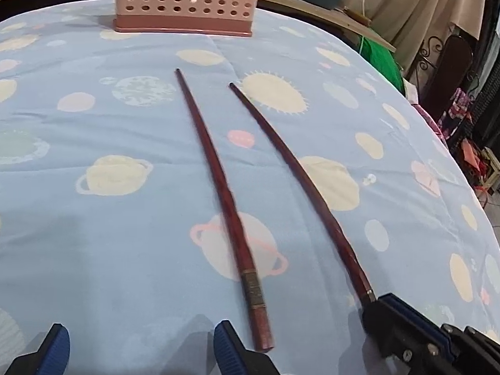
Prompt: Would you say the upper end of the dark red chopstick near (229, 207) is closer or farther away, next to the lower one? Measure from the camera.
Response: Farther away

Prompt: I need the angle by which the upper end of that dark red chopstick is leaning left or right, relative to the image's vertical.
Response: Left by 18 deg

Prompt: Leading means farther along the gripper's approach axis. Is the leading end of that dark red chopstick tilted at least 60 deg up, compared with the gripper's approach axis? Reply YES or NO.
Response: NO

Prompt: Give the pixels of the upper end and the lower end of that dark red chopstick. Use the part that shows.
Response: (176, 69) and (265, 351)

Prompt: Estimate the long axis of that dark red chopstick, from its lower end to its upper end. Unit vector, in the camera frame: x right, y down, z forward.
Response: (-0.29, -0.76, 0.58)

